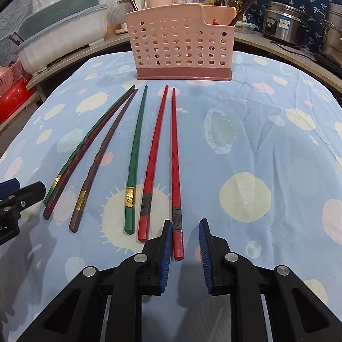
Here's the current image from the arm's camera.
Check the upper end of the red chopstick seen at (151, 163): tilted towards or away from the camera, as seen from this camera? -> Away
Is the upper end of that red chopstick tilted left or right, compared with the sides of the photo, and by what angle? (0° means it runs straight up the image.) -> 9° right
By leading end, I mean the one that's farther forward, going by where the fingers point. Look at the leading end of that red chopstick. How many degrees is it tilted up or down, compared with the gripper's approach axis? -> 43° up
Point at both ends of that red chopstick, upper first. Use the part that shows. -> (167, 85) and (142, 242)
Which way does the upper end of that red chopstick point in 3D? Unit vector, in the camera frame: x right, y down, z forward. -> [0.06, -0.81, 0.59]
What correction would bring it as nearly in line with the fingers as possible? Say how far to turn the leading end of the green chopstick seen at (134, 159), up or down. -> Turn it 43° down
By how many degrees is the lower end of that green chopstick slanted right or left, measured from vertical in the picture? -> 7° left
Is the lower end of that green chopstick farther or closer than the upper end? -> Closer
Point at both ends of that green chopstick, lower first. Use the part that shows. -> (129, 234) and (146, 85)
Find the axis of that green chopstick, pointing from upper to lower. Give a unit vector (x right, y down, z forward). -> [0.05, 0.80, -0.60]
